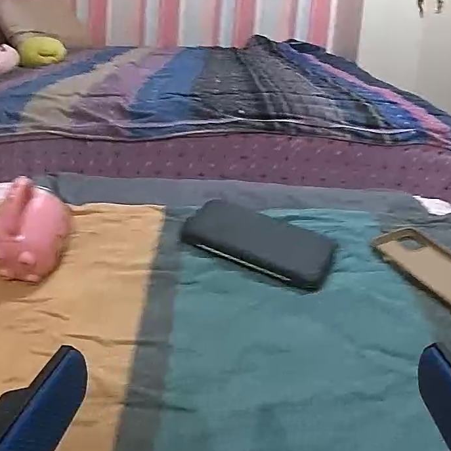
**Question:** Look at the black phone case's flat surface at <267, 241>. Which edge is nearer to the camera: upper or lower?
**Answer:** lower

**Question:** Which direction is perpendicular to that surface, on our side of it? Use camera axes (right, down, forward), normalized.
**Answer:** (0.08, -0.80, -0.60)

